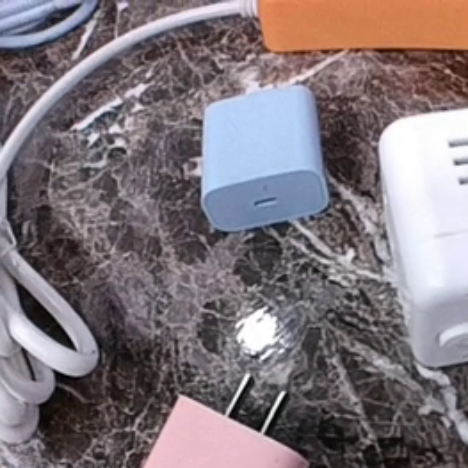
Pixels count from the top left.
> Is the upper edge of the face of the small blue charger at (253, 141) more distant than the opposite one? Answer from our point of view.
Yes.
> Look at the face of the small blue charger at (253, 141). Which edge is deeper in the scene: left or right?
Left.
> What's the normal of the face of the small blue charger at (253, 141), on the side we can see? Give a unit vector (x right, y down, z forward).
[-0.26, -0.54, -0.80]
